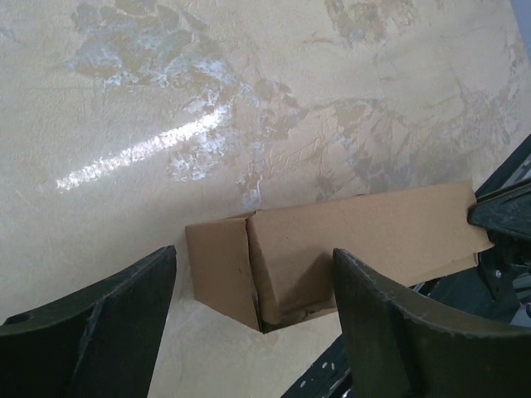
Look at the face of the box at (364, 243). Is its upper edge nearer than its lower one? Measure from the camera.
no
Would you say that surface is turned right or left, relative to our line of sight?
right
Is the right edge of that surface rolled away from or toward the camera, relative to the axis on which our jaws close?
away
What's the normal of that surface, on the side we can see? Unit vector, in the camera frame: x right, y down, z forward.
x=0.46, y=-0.26, z=-0.85
